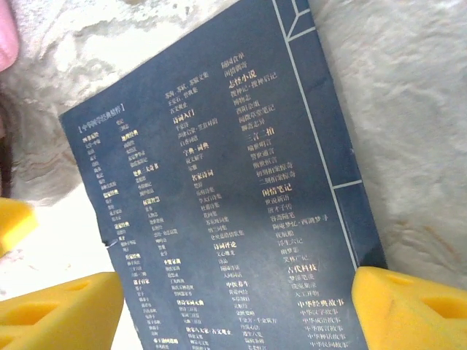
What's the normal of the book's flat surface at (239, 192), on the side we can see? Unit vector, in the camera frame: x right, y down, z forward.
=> (-0.45, 0.16, -0.88)
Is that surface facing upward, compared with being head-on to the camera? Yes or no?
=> no
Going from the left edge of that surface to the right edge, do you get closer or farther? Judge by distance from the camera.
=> closer
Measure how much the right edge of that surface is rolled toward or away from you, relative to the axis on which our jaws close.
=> toward by 26°
